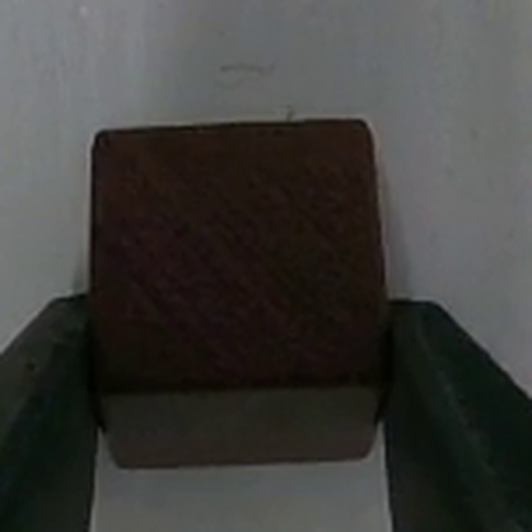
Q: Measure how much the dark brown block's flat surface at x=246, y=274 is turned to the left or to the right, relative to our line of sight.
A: 0°
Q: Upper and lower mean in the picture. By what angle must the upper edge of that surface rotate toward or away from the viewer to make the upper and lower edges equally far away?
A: turn it 10° toward the viewer
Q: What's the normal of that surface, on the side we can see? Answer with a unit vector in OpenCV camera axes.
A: x=0.01, y=-0.18, z=-0.98
